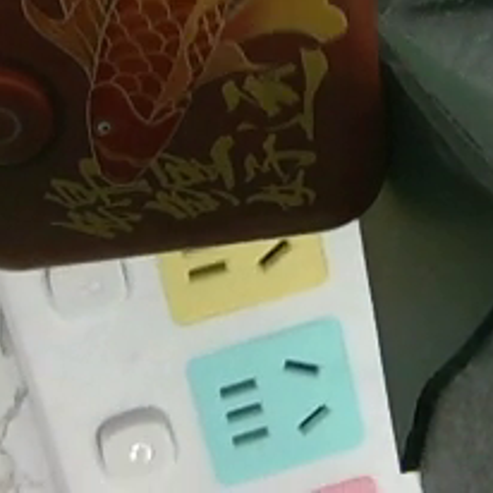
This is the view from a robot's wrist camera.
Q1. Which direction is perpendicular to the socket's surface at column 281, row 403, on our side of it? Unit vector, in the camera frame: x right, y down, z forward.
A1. x=0.23, y=0.45, z=-0.86

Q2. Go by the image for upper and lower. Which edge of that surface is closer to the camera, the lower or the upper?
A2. upper

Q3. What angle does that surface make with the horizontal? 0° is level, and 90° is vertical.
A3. 28°

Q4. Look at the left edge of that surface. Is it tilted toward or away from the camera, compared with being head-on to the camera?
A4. toward

